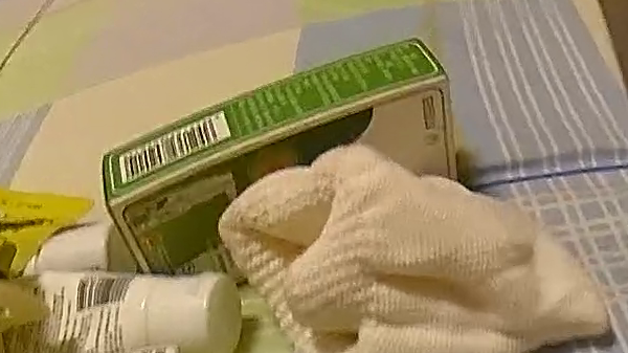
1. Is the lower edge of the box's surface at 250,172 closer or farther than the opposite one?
farther
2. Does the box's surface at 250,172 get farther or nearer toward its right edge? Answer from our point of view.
farther
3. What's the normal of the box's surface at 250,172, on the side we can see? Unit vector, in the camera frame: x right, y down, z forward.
[0.27, 0.53, -0.81]
